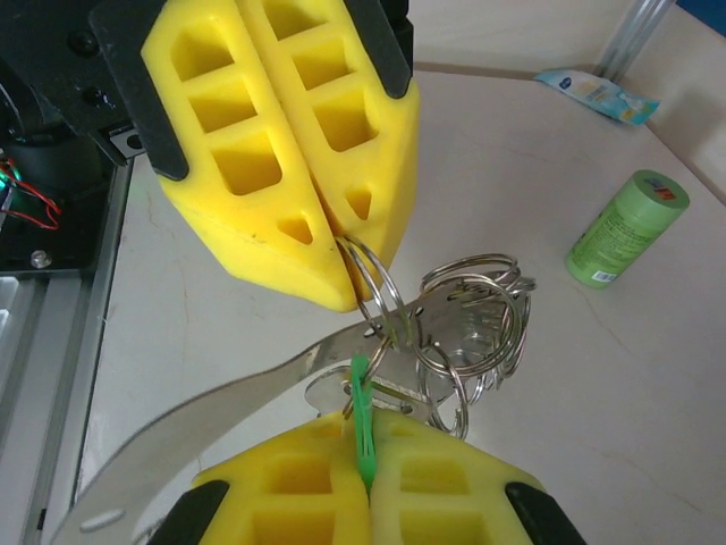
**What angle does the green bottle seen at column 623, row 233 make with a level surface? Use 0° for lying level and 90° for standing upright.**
89°

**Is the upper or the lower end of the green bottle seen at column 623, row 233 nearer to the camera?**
upper

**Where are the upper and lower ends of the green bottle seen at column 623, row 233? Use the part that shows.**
column 671, row 179 and column 580, row 281

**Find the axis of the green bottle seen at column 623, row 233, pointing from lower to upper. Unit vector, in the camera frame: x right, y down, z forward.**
[0.19, -0.64, -0.75]

